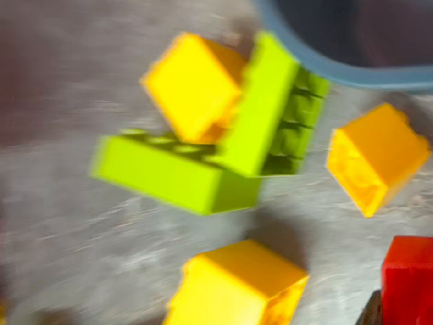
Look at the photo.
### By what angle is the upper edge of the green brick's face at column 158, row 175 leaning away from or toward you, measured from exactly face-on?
0 deg

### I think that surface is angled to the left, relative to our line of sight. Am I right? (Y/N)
Y

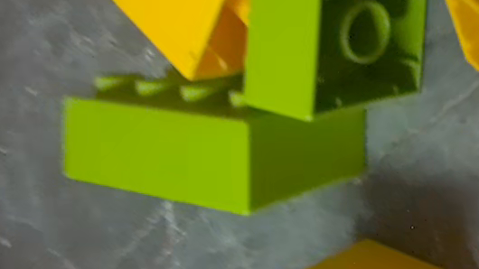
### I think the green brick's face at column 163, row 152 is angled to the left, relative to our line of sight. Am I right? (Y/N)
Y

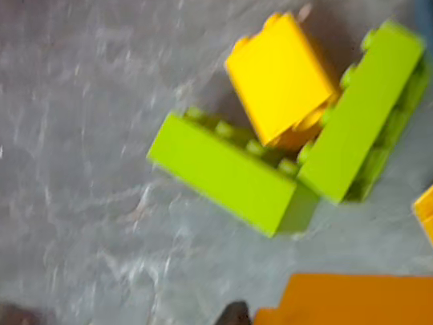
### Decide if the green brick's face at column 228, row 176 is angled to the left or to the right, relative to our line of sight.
left

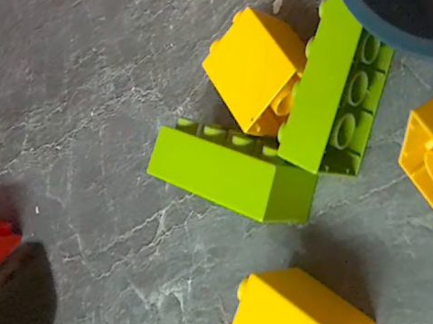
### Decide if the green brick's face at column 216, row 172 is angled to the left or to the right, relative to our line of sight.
left

